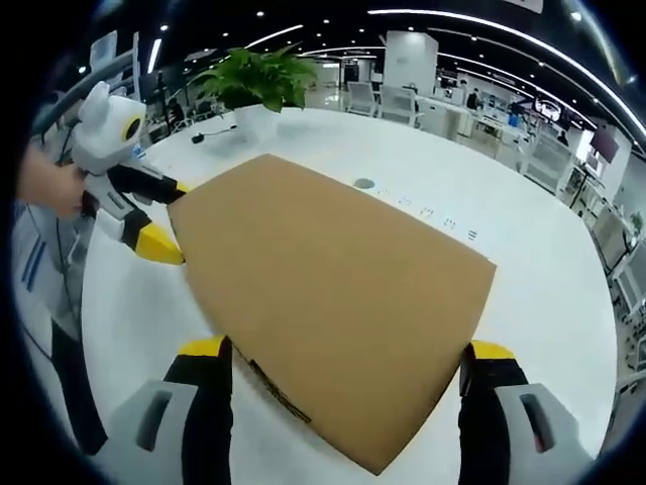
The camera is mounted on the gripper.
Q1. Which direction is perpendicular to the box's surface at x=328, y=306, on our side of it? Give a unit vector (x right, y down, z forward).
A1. (-0.08, -0.70, -0.71)

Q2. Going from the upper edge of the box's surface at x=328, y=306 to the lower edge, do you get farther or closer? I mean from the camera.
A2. Closer

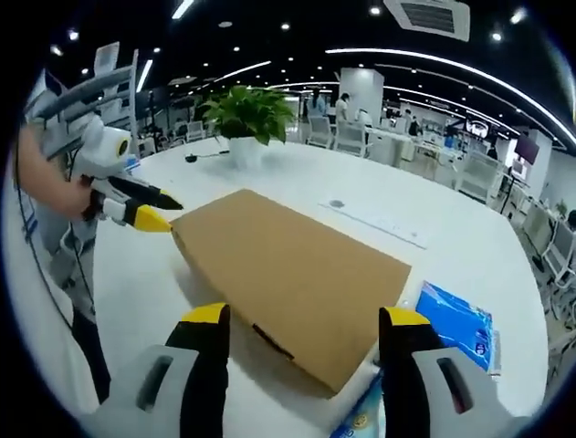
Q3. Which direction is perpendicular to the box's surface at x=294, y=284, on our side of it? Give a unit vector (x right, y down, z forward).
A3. (0.00, -0.85, -0.53)

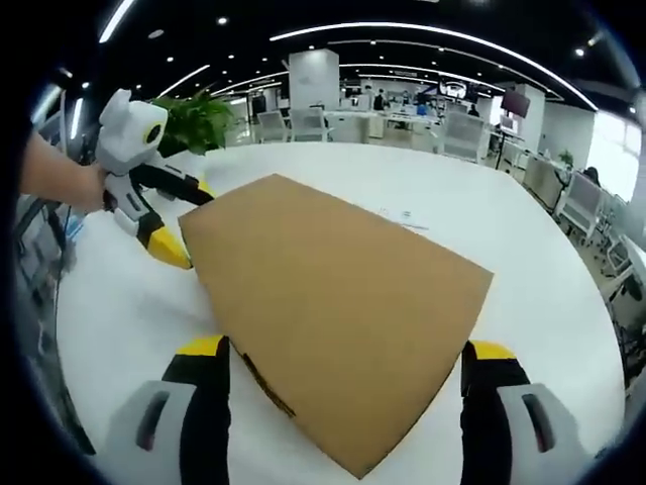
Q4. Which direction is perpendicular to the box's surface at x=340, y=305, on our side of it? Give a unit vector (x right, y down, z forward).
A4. (-0.09, -0.77, -0.63)

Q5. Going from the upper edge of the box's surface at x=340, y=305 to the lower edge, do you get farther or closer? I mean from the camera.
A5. Closer

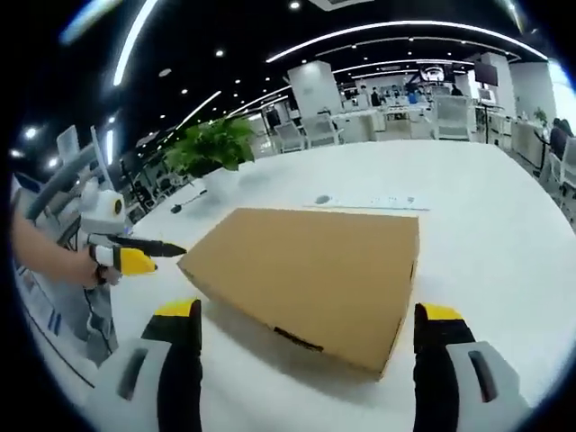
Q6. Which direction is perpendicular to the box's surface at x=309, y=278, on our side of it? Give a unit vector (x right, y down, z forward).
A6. (-0.32, -0.83, -0.46)

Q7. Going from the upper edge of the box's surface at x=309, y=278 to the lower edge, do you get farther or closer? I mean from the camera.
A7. Closer

